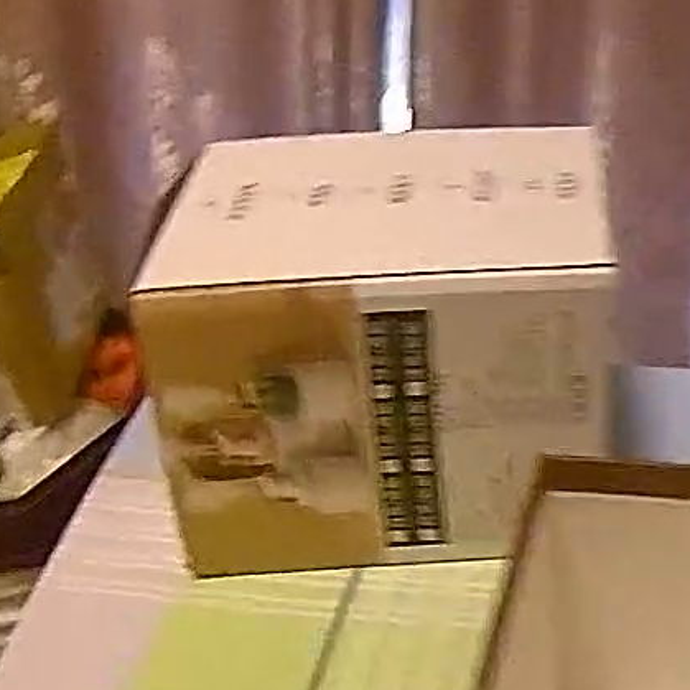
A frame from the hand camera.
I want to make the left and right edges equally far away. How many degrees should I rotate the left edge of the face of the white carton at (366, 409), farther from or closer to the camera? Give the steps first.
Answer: Normal (right, down, forward): [-0.10, 0.52, -0.85]
Result: turn it 6 degrees closer to the camera
